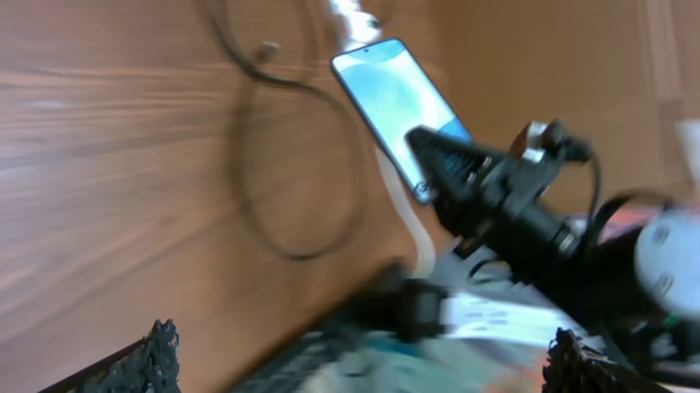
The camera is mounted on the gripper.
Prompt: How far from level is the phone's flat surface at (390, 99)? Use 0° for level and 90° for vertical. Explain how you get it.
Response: Normal (right, down, forward): (0.12, -0.40, -0.91)
Up: (0.76, -0.12, -0.64)
Result: 44°

